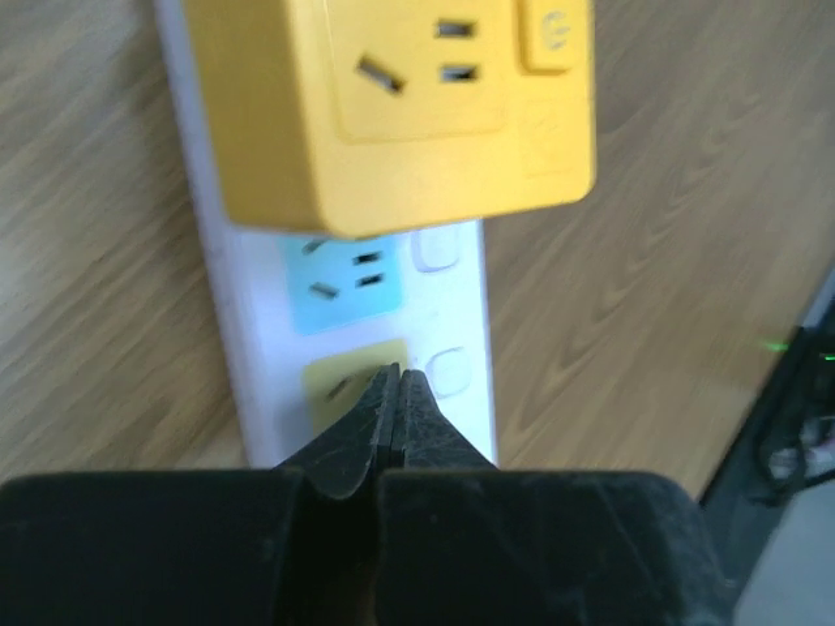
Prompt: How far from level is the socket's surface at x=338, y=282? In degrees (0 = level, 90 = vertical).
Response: 2°.

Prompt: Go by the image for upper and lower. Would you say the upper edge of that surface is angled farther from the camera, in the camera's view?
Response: No.

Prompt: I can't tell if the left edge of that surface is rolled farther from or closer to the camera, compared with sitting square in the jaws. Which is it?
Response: Closer to the camera.

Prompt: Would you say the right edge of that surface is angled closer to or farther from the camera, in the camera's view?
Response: Farther from the camera.

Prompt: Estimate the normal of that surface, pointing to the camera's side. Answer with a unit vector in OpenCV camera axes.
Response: (0.54, 0.19, -0.82)

